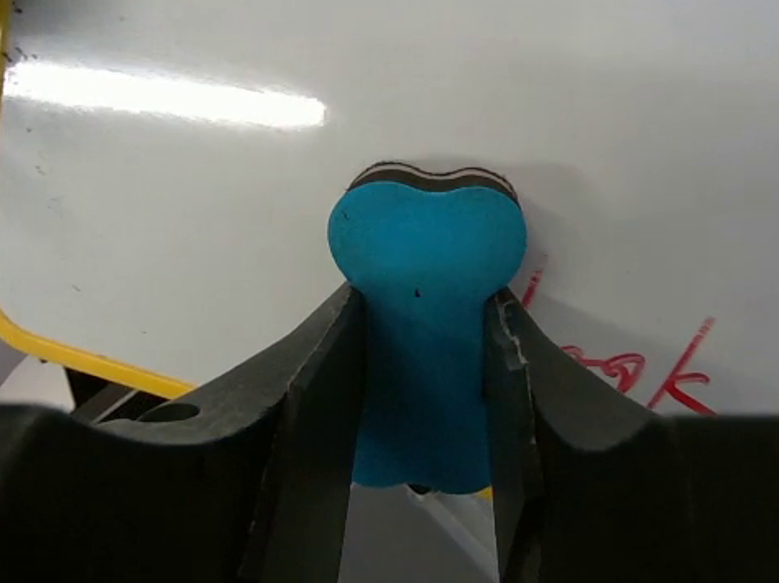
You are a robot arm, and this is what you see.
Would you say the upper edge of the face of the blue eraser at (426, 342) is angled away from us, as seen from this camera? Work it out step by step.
Normal (right, down, forward): (-0.15, 0.38, -0.91)
Result: no
